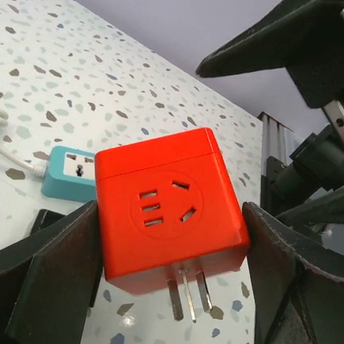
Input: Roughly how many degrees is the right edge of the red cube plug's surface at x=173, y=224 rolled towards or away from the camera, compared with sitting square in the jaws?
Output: 3 deg towards.
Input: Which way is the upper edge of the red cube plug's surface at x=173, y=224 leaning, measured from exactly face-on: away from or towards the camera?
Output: Away.
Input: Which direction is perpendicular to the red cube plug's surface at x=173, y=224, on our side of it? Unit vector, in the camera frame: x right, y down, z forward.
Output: (-0.09, -0.48, -0.87)
